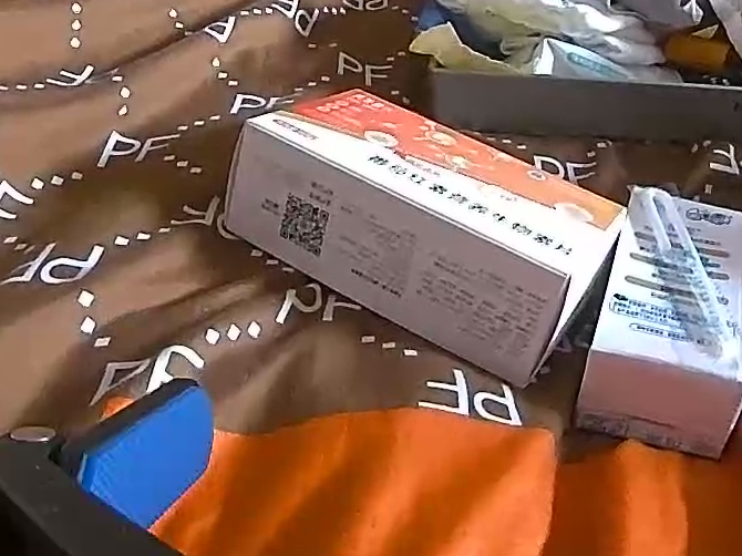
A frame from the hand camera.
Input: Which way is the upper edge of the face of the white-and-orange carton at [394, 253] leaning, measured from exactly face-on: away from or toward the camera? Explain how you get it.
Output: Normal (right, down, forward): x=-0.50, y=0.32, z=-0.81
Result: Toward
